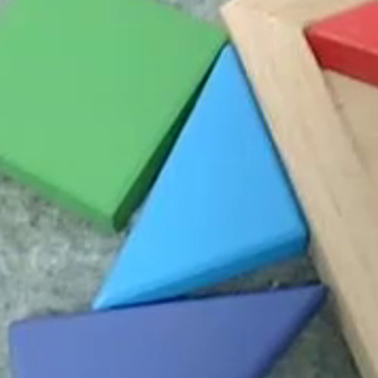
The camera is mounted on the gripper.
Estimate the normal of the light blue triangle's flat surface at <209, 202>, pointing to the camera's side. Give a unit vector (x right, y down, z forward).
(-0.05, -0.45, -0.89)

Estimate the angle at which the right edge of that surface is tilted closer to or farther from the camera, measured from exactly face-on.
2 degrees closer

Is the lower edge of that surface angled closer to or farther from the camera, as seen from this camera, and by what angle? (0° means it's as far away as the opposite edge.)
26 degrees closer

